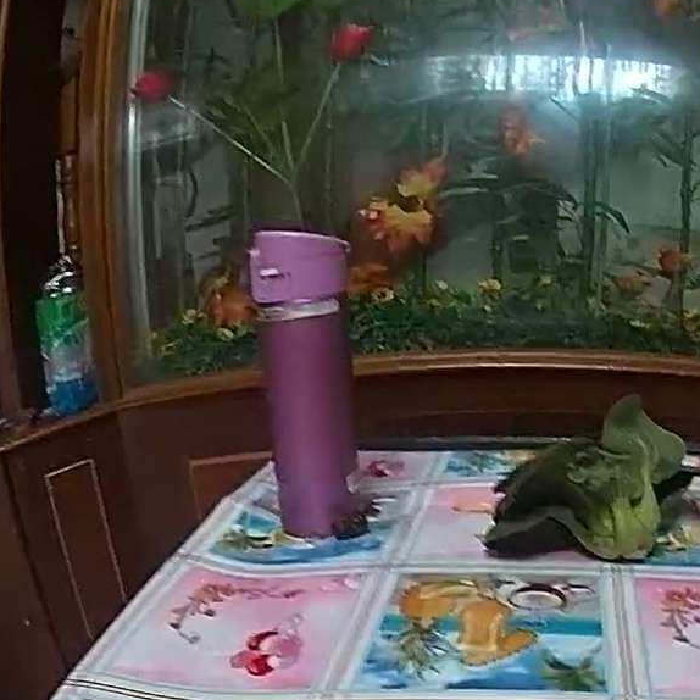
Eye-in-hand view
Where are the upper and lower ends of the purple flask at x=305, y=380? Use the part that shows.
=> x=299, y=225 and x=320, y=538
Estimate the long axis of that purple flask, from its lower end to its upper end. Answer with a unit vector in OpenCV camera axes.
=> [-0.07, -0.99, -0.16]
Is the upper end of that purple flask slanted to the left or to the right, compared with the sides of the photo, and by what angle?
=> left by 4 degrees
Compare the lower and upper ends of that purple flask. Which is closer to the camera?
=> upper
